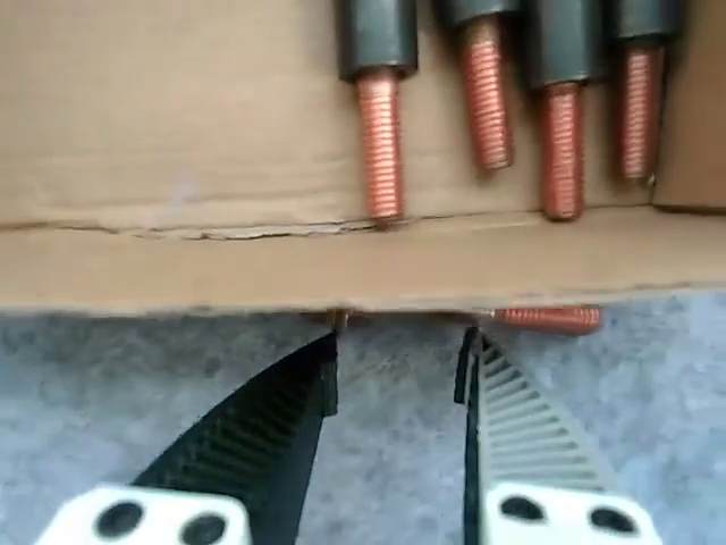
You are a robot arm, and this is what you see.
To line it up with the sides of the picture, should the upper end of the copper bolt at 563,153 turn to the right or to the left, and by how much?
Turn it to the left by 1°.
